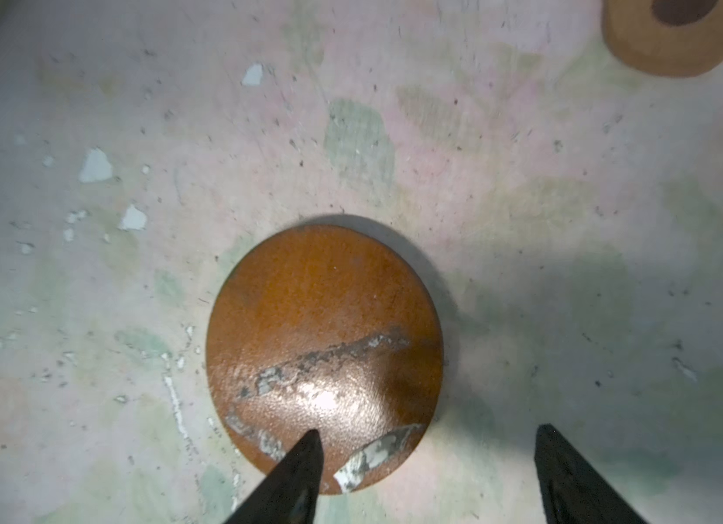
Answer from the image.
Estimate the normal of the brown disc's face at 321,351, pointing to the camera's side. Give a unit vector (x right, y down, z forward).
[-0.32, -0.01, -0.95]
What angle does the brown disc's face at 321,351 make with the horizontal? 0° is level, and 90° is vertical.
2 degrees
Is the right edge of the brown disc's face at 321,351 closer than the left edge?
yes
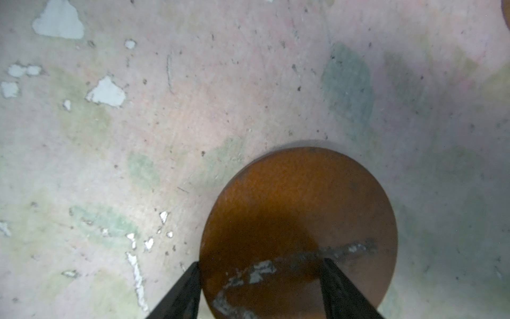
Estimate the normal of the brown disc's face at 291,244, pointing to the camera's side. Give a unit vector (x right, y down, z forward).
[0.12, 0.08, -0.99]
